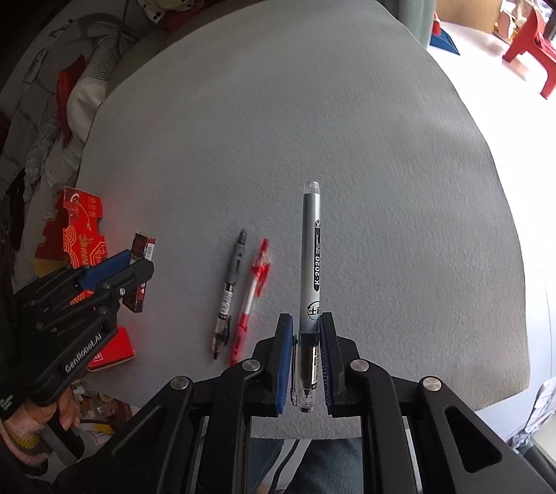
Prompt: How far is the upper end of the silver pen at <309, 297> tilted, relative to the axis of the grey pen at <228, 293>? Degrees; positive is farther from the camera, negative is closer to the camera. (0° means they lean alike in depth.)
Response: 5

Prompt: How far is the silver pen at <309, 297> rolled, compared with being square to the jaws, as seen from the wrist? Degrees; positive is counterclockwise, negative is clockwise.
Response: -2

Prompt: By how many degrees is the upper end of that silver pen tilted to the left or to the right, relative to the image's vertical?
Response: right by 2 deg

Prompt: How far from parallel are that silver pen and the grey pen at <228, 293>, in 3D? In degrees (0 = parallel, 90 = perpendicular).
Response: 14 deg

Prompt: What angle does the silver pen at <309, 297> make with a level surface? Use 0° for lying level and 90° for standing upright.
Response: 0 deg

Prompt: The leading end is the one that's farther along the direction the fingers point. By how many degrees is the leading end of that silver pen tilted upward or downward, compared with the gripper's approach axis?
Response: up by 71 deg

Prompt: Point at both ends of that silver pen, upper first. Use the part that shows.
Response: <312, 181> and <306, 412>

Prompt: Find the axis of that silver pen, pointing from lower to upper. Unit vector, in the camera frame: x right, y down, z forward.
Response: (0.04, -0.99, 0.12)

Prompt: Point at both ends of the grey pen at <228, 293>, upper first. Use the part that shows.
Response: <243, 228> and <217, 359>

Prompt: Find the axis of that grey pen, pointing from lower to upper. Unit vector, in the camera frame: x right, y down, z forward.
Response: (0.24, -0.97, 0.00)

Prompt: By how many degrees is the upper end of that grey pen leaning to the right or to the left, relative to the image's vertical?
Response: right by 11 deg

